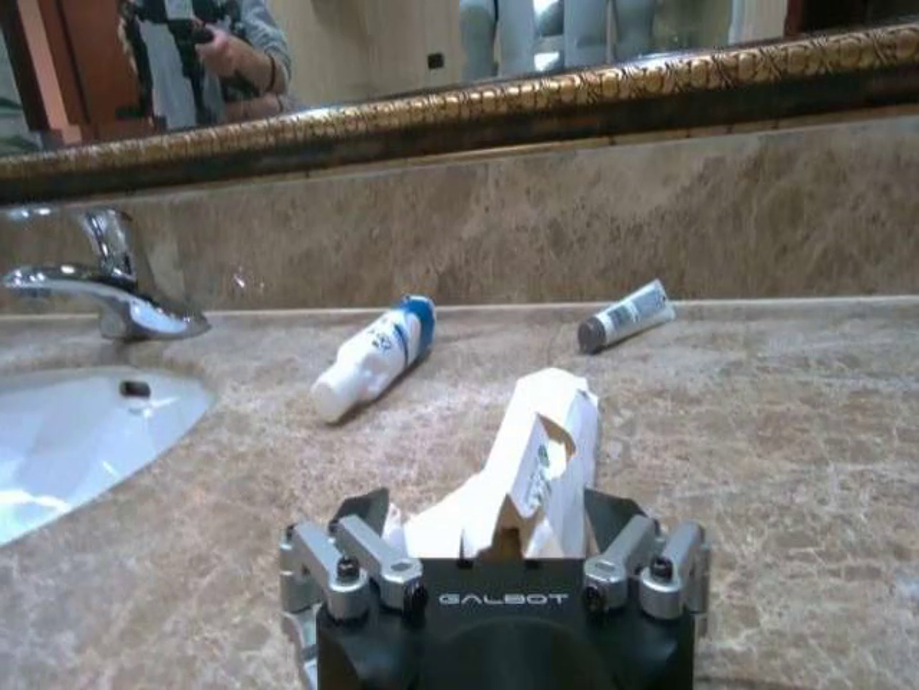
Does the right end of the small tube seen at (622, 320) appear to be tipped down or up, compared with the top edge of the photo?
Up
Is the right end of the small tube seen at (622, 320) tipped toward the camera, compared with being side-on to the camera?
No
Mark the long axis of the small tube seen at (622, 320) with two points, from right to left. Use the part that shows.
(669, 295) and (578, 342)
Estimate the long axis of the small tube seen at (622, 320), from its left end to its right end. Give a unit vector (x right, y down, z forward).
[0.82, -0.27, 0.50]
